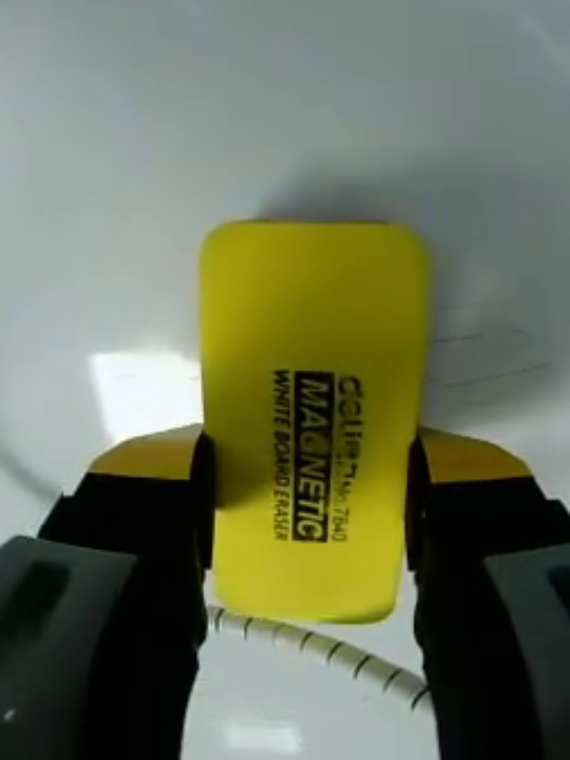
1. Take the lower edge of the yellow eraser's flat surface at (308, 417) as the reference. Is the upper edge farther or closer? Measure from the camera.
closer
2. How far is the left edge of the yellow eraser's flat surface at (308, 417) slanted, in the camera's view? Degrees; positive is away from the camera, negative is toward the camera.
3
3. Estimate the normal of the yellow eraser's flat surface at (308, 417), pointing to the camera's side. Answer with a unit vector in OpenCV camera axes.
[-0.10, 0.26, -0.96]
